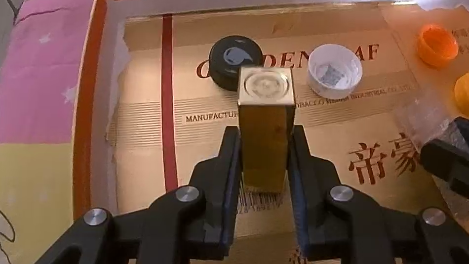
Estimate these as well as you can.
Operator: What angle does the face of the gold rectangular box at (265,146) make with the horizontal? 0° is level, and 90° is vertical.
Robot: 72°
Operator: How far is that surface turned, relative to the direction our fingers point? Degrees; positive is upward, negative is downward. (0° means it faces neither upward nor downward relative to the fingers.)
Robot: -22
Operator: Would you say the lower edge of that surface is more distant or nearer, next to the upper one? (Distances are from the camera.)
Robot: more distant
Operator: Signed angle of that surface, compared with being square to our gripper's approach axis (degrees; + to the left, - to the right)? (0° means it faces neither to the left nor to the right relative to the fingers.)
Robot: 2
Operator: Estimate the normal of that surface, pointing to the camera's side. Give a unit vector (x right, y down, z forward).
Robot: x=-0.09, y=0.78, z=-0.62
